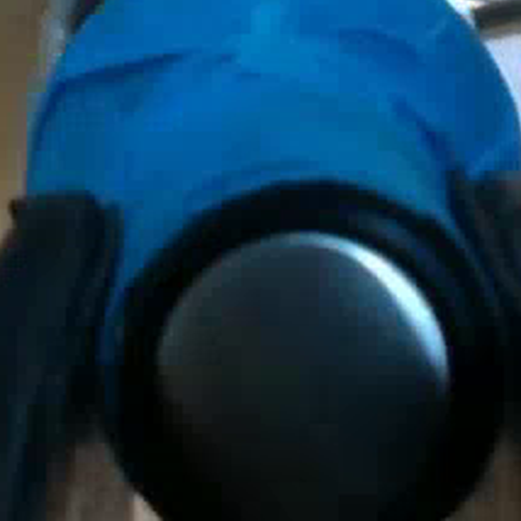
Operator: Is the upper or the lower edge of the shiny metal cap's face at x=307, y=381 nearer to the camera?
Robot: upper
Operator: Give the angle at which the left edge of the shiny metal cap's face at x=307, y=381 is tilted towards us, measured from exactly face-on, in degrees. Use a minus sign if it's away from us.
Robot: -1
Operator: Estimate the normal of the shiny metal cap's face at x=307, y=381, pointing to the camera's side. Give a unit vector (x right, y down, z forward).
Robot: x=-0.04, y=0.22, z=-0.97
